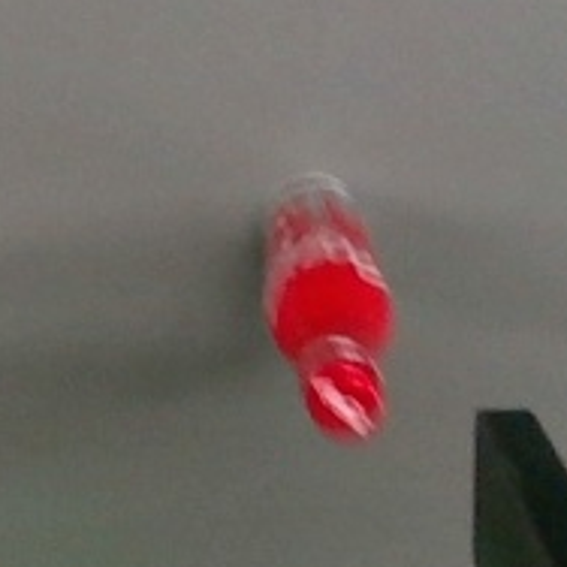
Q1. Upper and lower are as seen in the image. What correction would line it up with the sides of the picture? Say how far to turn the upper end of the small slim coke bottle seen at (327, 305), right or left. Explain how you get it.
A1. Ends: upper (306, 175); lower (349, 441)
Result: Turn it 9° right.

